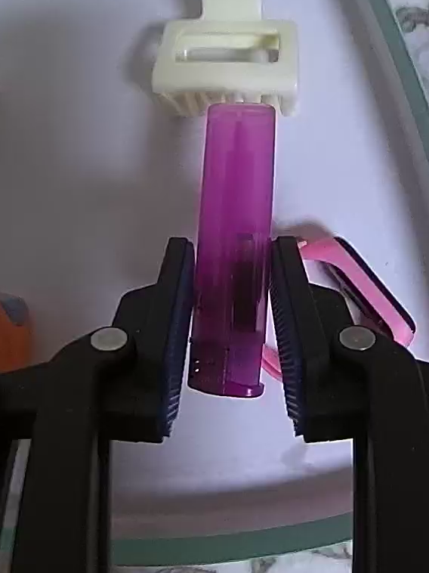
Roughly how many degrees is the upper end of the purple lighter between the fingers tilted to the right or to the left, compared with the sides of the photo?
right by 5 degrees
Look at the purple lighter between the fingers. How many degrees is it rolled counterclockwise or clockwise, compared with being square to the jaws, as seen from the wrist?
CW by 6 degrees
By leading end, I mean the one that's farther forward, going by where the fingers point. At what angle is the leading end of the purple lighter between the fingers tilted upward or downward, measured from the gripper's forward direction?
up by 65 degrees
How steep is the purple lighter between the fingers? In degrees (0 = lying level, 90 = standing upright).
7 degrees
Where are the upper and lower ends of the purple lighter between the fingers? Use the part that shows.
(247,103) and (220,395)
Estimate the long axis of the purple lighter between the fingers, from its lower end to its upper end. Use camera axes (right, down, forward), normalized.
x=0.09, y=-0.98, z=-0.15
